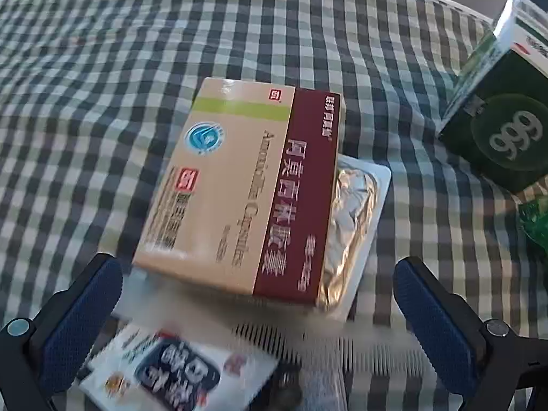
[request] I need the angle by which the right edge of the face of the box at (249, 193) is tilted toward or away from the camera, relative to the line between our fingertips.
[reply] 3° toward
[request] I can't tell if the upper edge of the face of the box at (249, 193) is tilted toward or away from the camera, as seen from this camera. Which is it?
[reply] away
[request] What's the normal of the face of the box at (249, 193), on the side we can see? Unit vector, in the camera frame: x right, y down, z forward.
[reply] x=0.01, y=-0.41, z=-0.91
